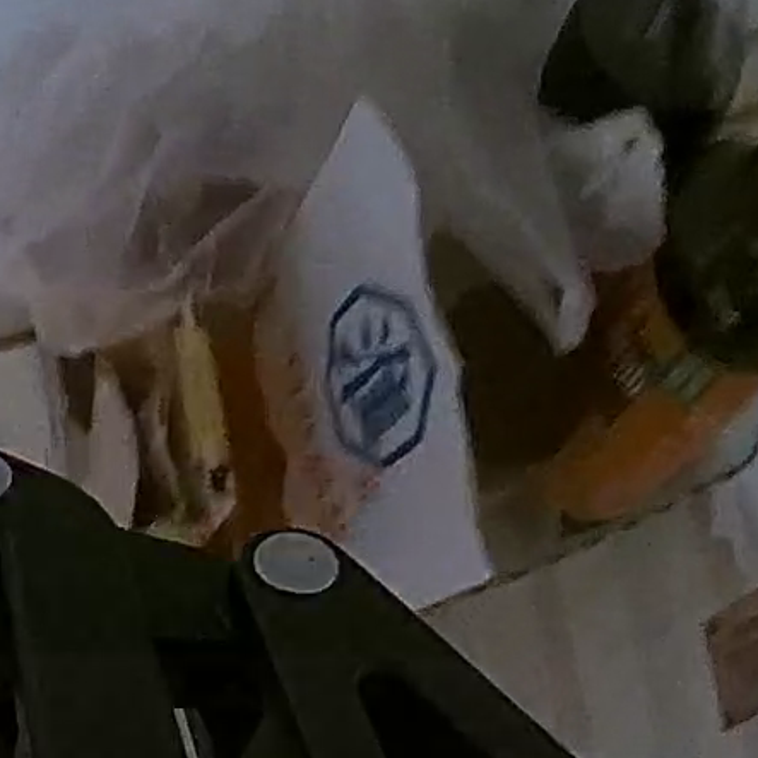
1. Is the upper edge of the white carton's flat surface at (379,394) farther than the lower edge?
Nope.
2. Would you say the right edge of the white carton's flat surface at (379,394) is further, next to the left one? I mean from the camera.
Nope.
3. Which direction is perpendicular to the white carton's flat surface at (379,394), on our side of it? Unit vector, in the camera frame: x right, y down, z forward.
[-0.75, 0.17, -0.64]
